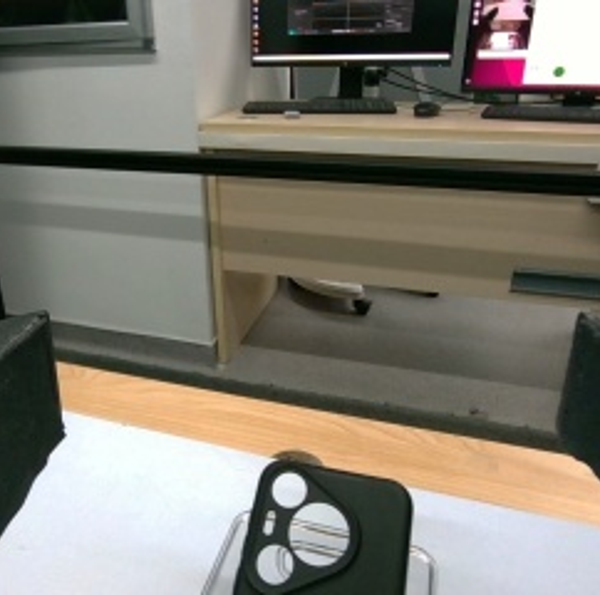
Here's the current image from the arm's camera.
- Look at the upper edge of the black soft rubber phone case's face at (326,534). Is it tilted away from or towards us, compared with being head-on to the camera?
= away
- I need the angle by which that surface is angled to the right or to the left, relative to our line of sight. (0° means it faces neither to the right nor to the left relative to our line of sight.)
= 3 deg left
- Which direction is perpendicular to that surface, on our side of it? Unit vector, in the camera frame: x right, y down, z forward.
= [-0.10, -0.59, -0.80]
